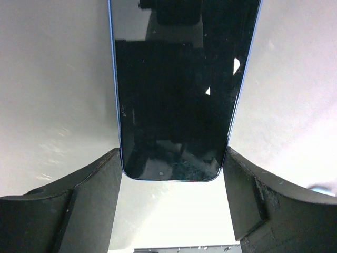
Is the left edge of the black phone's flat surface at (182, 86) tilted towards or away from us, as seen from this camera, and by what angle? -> 6 degrees towards
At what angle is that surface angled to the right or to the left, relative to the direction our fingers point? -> 4 degrees right
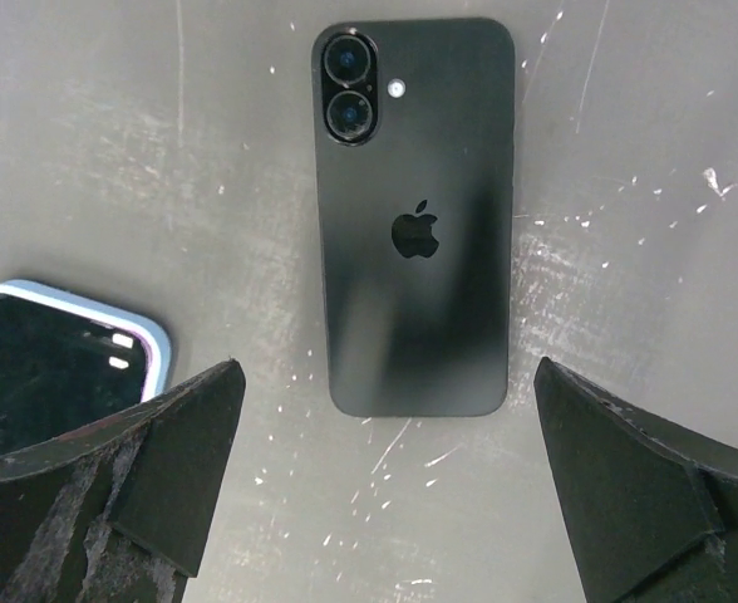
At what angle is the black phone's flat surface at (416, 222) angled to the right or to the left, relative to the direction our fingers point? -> 2 degrees left
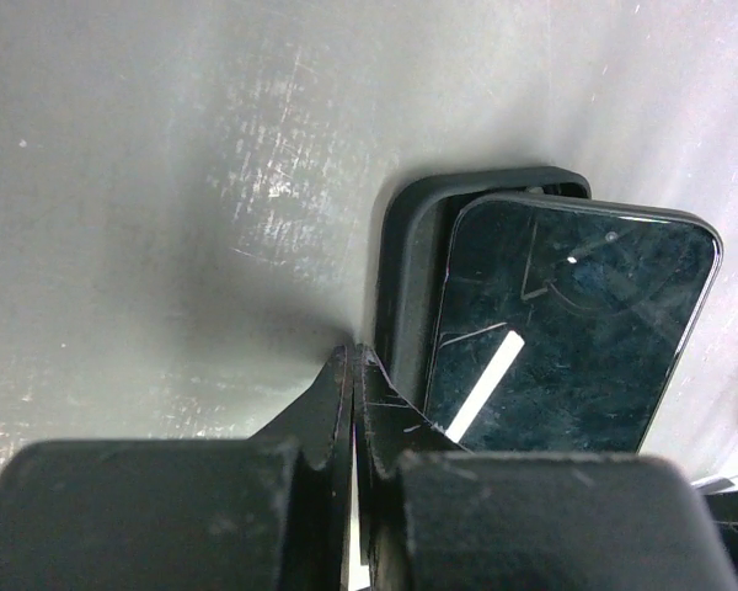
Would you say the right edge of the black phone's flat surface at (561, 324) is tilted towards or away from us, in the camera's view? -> away
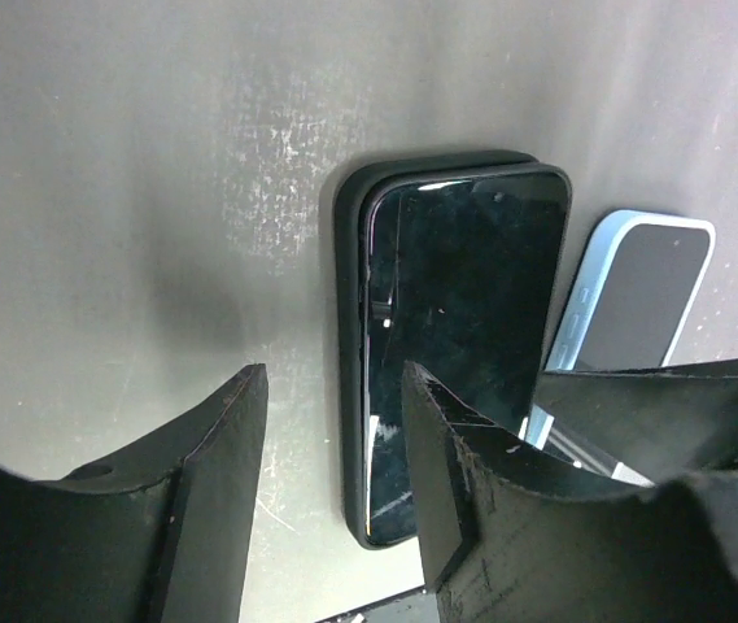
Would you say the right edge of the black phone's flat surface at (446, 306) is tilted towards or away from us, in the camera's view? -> away
